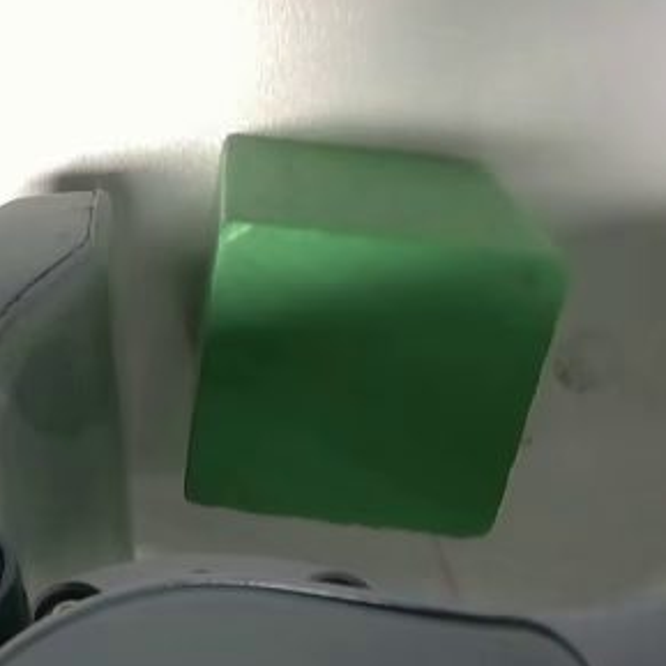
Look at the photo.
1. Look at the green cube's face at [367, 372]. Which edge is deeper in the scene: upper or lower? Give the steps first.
Normal (right, down, forward): x=0.09, y=0.40, z=-0.91
Result: The lower edge.
